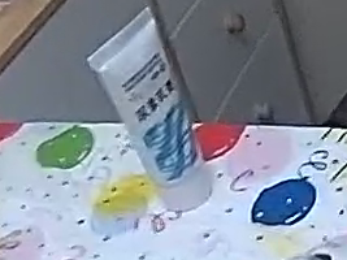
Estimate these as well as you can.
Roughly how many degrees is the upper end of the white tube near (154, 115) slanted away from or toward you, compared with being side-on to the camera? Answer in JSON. {"direction": "toward", "degrees": 27}
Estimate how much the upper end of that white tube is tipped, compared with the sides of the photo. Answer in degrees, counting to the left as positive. 23
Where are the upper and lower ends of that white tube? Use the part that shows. (115, 23) and (194, 206)
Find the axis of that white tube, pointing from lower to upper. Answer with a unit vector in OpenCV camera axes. x=-0.34, y=-0.81, z=-0.47
